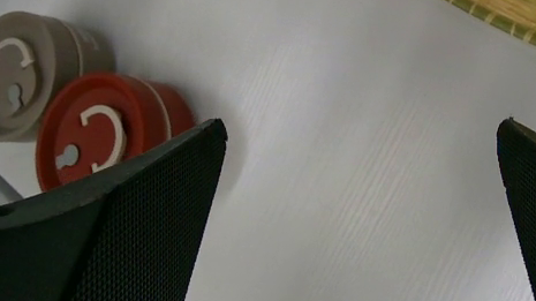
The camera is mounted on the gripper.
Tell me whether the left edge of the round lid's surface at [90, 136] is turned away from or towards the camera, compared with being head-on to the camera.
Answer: Away from the camera
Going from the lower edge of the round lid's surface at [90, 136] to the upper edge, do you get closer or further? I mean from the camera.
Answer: Further
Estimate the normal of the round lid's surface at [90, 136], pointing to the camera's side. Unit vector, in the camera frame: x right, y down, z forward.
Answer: x=-0.50, y=-0.07, z=-0.86
